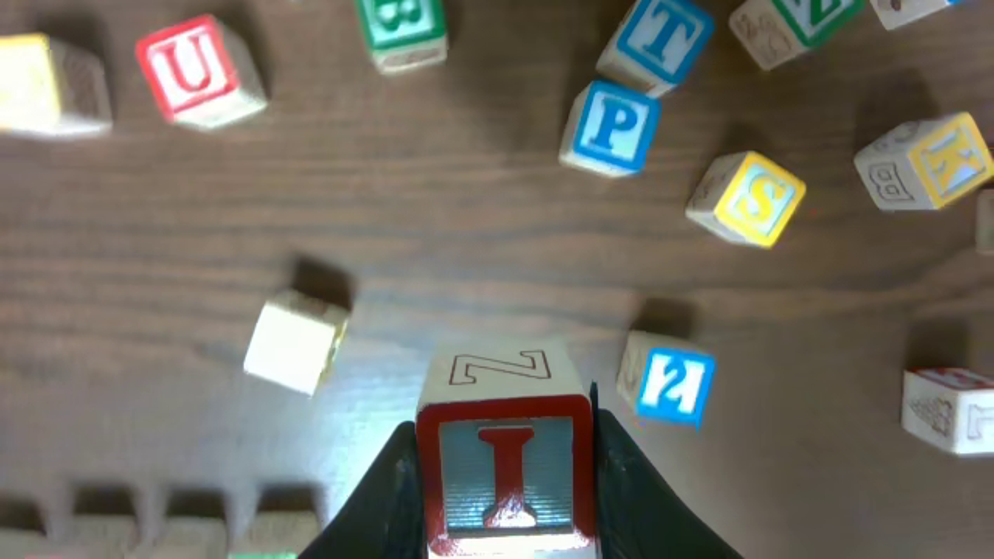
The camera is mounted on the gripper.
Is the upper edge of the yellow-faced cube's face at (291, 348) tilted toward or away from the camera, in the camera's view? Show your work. Normal (right, down, forward): (0.06, 0.13, -0.99)
Result: Toward the camera.
